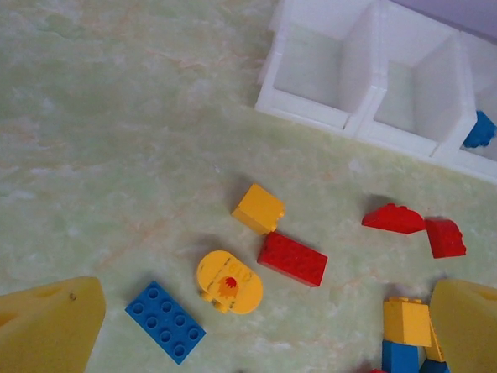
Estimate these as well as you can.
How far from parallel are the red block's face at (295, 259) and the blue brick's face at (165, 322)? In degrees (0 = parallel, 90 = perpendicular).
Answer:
4 deg.
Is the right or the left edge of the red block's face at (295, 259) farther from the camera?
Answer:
Right.
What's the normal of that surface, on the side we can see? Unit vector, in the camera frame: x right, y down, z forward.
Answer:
x=0.25, y=-0.30, z=-0.92
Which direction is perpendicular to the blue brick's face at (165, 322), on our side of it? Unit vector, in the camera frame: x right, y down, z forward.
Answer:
x=0.22, y=-0.24, z=-0.94
